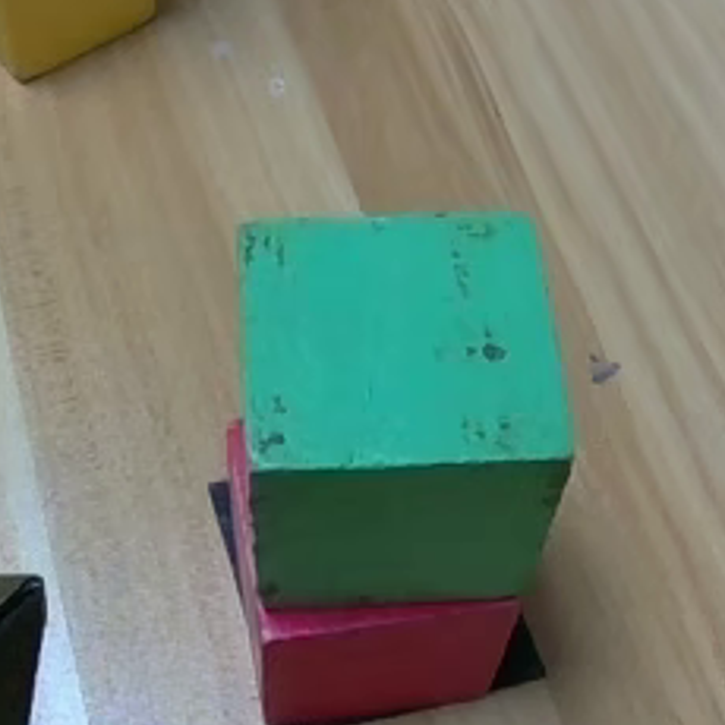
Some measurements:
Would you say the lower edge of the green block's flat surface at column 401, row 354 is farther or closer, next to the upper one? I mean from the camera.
closer

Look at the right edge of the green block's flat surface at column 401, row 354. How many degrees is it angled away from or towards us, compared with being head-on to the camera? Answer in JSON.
{"direction": "away", "degrees": 5}

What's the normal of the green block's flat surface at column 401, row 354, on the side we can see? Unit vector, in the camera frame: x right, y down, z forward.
[0.04, -0.59, -0.81]

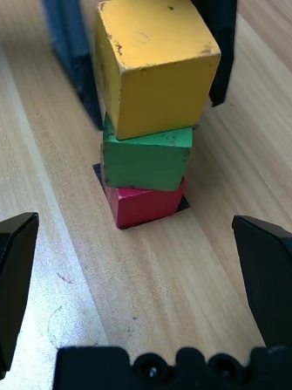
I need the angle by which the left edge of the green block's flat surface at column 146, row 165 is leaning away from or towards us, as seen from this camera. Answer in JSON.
{"direction": "none", "degrees": 0}

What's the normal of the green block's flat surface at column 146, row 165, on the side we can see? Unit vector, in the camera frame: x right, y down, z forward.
[-0.01, 0.88, -0.47]

